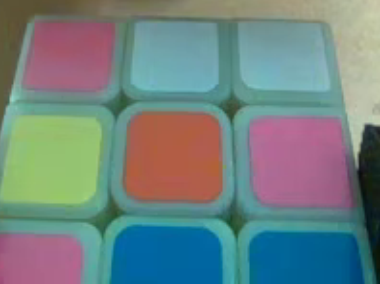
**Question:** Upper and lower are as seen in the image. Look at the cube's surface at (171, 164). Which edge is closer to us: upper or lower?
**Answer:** Lower

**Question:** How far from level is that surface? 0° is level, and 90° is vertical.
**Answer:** 46°

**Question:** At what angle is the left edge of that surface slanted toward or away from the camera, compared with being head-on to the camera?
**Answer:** 3° away

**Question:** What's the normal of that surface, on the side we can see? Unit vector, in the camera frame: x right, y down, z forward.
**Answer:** [-0.02, -0.42, -0.91]

